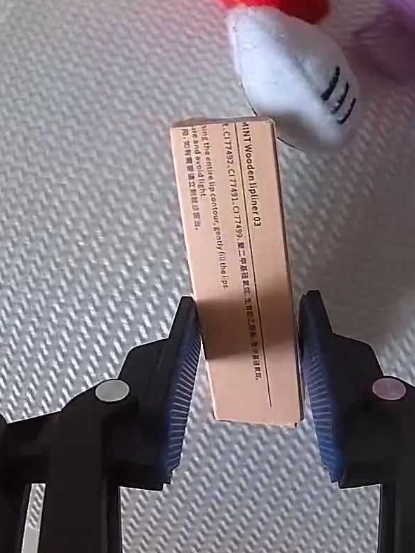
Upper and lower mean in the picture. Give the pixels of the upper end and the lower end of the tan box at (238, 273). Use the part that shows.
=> (218, 116) and (259, 429)
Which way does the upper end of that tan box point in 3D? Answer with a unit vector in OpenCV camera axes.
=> x=-0.14, y=-0.95, z=-0.30
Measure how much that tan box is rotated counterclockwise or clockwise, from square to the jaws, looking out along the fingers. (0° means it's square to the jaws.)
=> 7° counterclockwise
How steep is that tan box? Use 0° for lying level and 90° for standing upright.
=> 18°
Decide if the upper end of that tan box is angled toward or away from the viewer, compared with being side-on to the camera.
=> Toward the viewer
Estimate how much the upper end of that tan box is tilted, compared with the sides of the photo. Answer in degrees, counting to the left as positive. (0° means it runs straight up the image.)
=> 8
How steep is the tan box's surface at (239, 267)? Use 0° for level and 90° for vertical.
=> 19°
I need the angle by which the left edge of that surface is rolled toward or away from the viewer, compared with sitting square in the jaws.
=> 6° away from the viewer
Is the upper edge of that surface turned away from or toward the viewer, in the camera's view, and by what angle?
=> 17° toward the viewer
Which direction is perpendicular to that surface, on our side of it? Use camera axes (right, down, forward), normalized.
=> x=-0.18, y=0.32, z=-0.93
